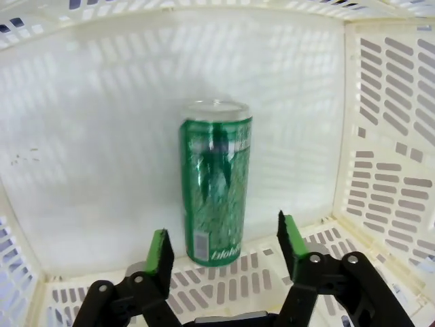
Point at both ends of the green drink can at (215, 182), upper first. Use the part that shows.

(217, 99) and (214, 266)

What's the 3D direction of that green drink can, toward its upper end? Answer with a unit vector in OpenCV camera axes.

[0.02, -0.93, -0.37]

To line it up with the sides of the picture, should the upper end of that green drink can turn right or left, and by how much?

Turn it 1° left

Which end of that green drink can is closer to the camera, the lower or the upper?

The upper end

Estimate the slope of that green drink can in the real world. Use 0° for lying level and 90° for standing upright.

1°

